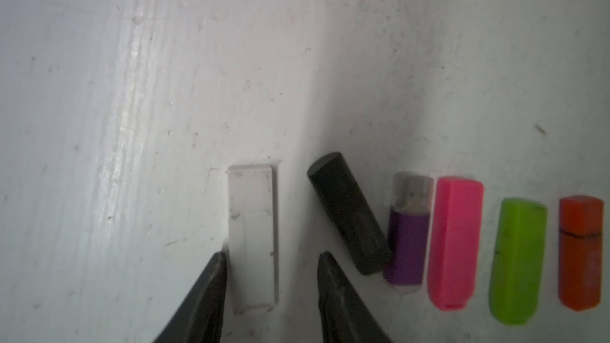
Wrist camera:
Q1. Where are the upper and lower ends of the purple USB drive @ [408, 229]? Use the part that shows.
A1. [412, 173] and [404, 291]

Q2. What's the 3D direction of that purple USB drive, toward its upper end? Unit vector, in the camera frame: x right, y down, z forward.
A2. (0.08, -0.99, -0.15)

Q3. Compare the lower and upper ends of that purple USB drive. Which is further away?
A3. Lower

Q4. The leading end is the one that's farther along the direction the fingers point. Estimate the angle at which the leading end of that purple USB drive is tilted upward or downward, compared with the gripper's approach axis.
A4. Up by 64°

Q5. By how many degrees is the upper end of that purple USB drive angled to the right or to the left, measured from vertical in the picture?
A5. Right by 4°

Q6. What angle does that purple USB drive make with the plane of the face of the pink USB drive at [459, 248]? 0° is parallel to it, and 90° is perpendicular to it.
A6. 2°

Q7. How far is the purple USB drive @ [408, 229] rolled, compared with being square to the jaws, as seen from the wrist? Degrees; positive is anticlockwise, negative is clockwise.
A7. -4

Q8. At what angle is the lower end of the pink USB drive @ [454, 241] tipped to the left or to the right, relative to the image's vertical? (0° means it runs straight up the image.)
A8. Left by 7°

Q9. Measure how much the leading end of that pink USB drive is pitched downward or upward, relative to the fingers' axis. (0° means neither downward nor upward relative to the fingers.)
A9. Up by 65°

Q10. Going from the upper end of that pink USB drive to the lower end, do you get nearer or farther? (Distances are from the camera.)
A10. Farther

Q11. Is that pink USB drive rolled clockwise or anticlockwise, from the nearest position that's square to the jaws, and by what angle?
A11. Clockwise by 6°

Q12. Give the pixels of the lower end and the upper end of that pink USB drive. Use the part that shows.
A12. [446, 312] and [462, 178]

